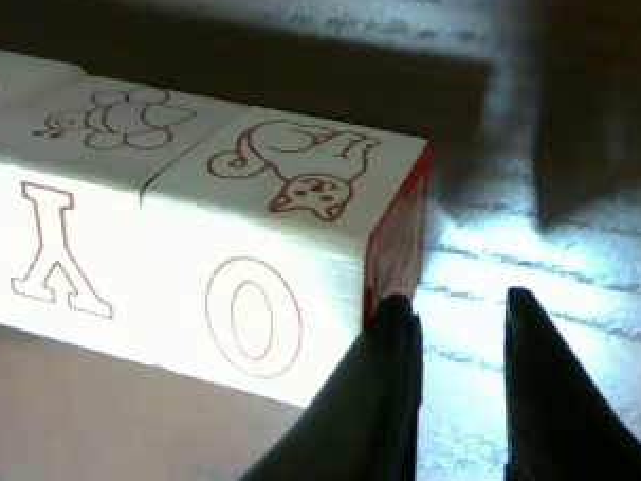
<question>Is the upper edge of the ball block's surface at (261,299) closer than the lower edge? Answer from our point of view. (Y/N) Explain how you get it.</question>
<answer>Normal (right, down, forward): [-0.37, 0.51, -0.77]
Result: Y</answer>
